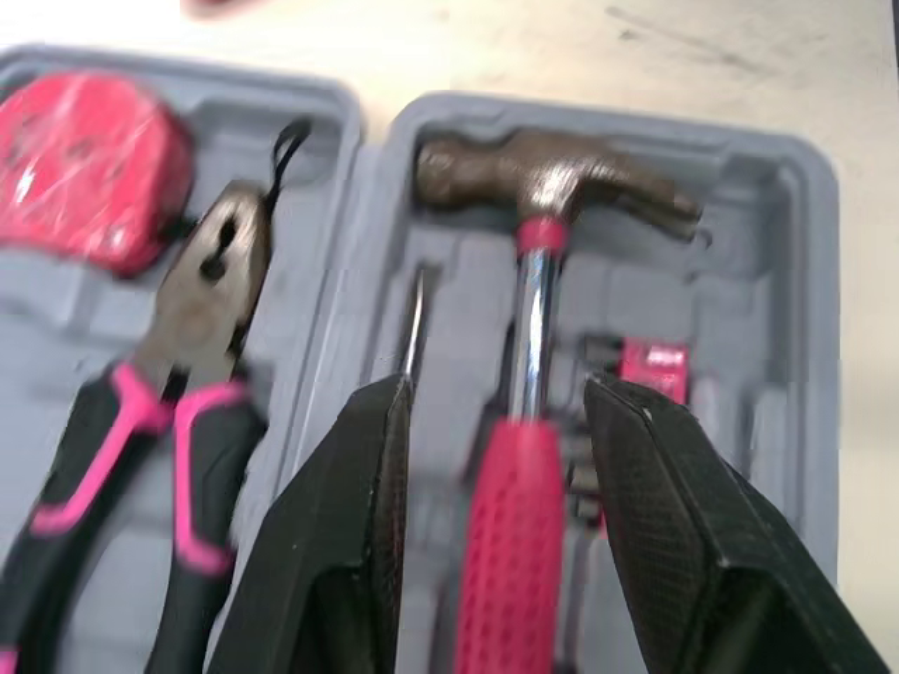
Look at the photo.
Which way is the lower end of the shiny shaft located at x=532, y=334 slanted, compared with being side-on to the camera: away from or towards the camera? Towards.
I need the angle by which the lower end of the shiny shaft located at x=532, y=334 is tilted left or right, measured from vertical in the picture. 4° left.
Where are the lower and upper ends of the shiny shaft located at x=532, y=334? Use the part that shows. x=525, y=420 and x=538, y=248
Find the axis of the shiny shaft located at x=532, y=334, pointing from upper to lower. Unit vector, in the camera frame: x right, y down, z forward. (-0.10, 0.98, -0.20)
